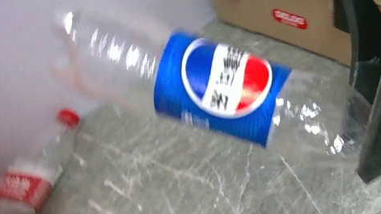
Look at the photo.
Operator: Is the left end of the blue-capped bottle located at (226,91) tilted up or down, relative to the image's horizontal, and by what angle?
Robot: 17 deg up.
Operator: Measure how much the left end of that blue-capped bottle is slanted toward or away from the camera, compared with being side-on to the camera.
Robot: 8 deg away from the camera.
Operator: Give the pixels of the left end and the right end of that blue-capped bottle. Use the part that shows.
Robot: (54,39) and (367,135)
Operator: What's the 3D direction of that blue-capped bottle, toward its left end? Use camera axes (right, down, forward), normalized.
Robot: (-0.95, -0.26, 0.20)
